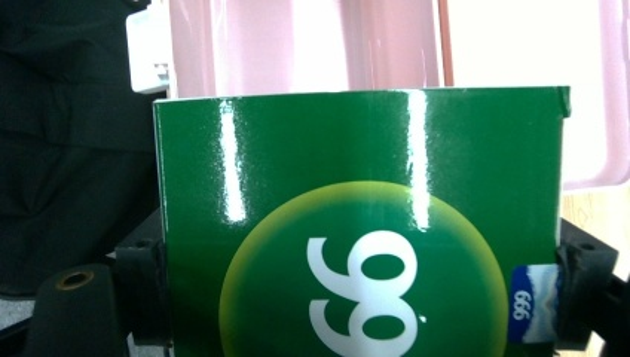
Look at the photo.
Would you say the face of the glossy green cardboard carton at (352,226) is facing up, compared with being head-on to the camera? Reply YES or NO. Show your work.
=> Normal (right, down, forward): [-0.01, 0.11, -0.99]
Result: NO
